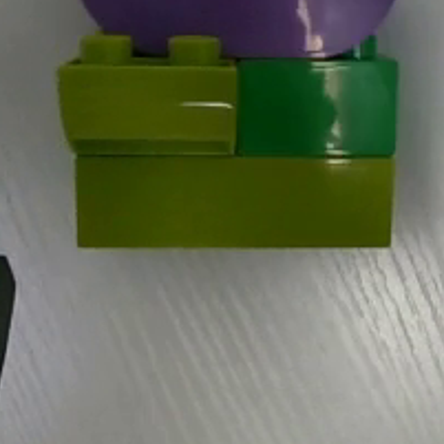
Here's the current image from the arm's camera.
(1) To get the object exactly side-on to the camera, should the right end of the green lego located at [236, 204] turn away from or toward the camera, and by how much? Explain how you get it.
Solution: Ends: right [394, 202]; left [75, 206]
Axis, left to right (right, down, forward): (1.00, -0.01, 0.03)
Result: turn it toward the camera by 2 degrees
